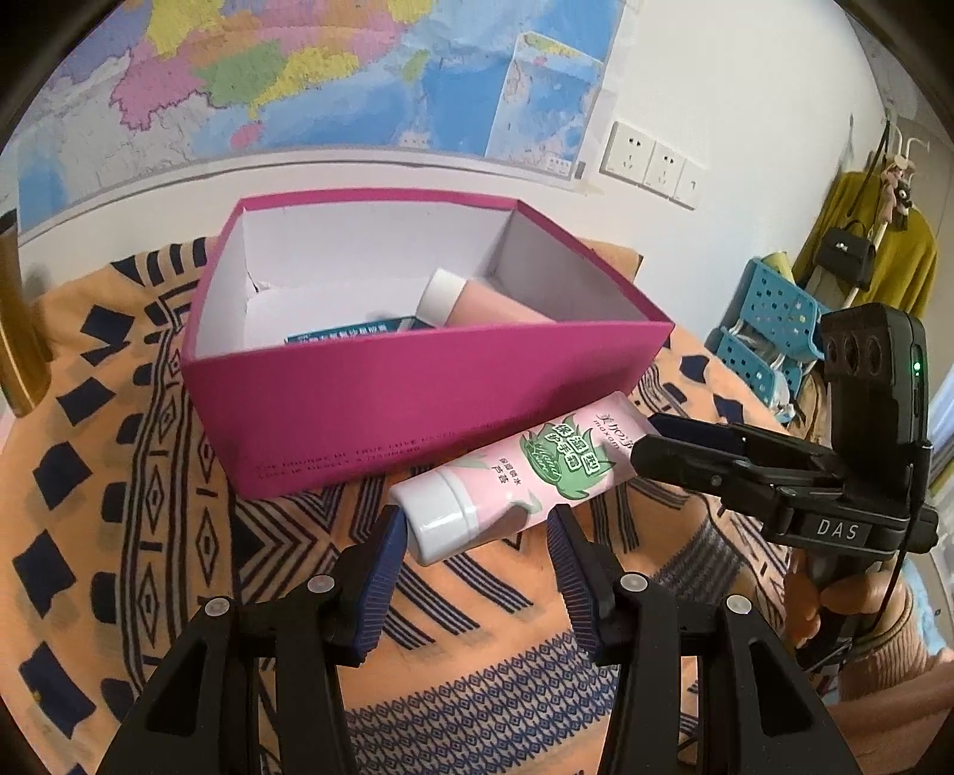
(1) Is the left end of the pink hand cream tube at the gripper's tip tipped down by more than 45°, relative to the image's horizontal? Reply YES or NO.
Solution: NO
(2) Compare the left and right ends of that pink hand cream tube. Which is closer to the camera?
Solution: Left
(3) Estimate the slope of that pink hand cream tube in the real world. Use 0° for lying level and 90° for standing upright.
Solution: 1°
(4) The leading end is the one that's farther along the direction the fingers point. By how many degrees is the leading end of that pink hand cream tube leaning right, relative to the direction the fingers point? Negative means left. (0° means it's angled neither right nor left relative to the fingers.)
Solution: 56
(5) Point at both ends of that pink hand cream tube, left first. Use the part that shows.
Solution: (402, 532) and (648, 417)
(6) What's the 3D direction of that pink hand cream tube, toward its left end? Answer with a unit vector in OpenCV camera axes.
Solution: (-0.82, 0.22, -0.53)
